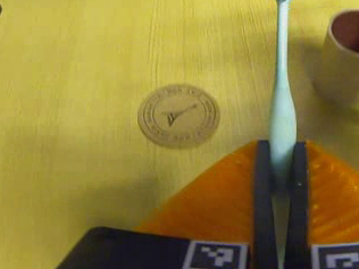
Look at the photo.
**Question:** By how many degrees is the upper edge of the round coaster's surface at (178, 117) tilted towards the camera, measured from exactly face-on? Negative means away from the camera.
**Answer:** -30

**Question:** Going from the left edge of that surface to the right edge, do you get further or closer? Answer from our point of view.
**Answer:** closer

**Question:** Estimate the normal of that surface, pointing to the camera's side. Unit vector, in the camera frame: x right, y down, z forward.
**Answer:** [-0.15, -0.44, -0.88]

